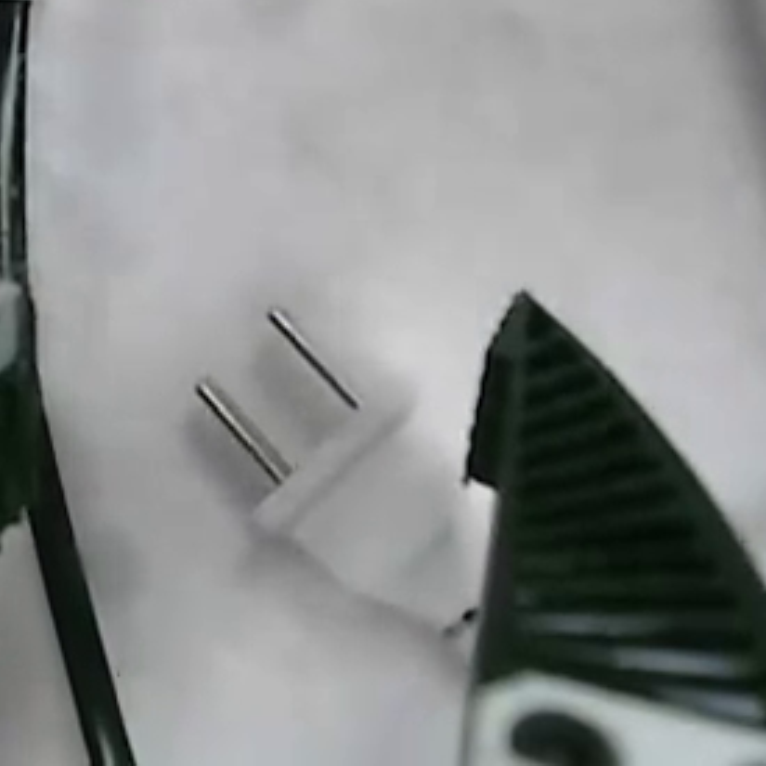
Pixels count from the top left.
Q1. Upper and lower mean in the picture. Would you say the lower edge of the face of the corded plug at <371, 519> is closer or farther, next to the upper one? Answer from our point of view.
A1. farther

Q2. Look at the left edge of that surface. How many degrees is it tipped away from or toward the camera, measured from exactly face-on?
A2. 7° away

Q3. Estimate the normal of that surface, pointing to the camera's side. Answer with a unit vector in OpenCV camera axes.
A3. (-0.10, 0.11, -0.99)

